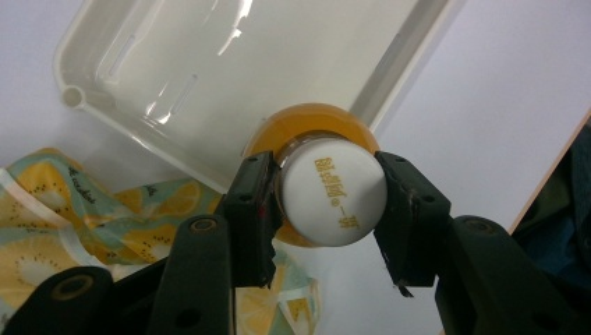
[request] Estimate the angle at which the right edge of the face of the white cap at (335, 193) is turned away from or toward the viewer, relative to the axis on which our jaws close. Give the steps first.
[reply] Normal (right, down, forward): x=0.05, y=0.05, z=-1.00
Line between the fingertips: x=1.00, y=0.00, z=0.00
Result: 3° away from the viewer
